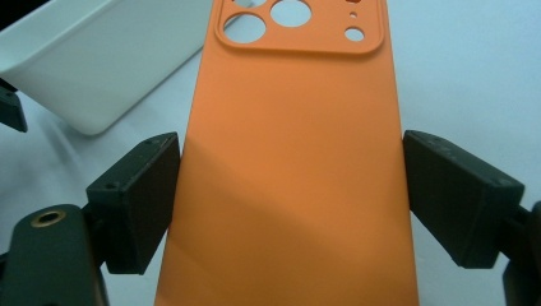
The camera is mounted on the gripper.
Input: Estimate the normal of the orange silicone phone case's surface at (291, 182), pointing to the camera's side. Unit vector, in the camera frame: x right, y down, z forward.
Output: [-0.04, -0.28, -0.96]
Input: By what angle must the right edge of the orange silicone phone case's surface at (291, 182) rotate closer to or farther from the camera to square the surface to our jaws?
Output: turn it 3 deg farther from the camera
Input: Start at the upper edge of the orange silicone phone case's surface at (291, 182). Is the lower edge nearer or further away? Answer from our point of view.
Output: nearer
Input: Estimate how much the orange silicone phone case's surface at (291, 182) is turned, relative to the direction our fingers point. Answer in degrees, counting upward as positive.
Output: 34
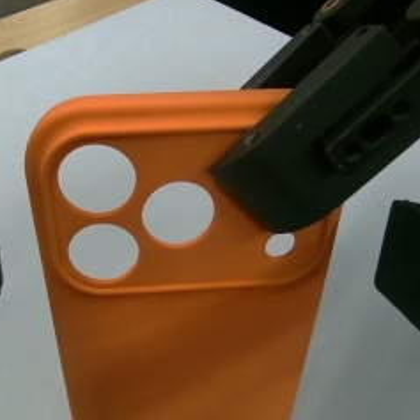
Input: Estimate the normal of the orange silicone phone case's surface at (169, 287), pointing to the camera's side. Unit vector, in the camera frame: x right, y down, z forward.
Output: [0.22, 0.42, -0.88]
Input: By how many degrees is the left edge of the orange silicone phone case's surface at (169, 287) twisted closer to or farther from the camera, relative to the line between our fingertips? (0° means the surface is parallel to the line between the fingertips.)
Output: 4 deg closer
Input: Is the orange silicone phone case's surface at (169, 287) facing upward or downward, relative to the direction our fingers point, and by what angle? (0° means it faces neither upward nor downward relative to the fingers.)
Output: 7 deg down
